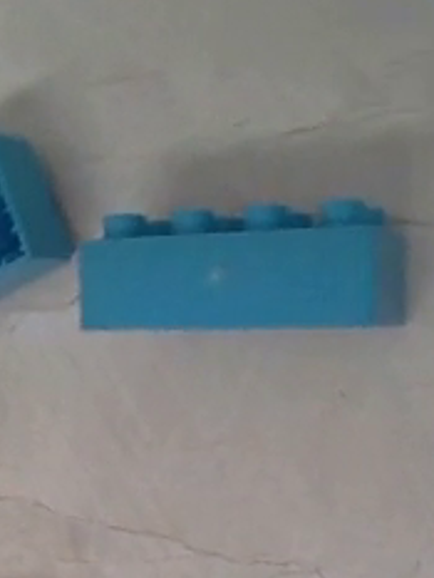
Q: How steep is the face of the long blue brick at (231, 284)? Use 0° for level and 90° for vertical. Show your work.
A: Normal (right, down, forward): [-0.37, -0.05, -0.93]
Up: [-0.37, -0.02, -0.93]
Result: 2°
